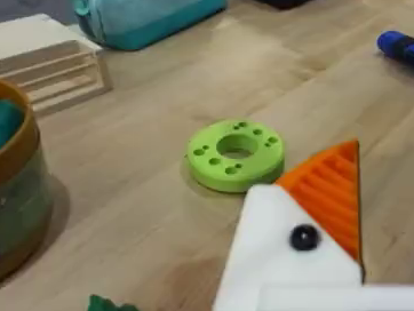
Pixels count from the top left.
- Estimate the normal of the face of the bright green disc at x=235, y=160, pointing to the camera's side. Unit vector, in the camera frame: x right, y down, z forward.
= (-0.08, -0.75, -0.65)
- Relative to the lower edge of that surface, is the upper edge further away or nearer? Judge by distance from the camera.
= further away
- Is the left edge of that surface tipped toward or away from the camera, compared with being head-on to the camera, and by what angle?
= away by 3 degrees
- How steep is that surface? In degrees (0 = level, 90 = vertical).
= 1 degree
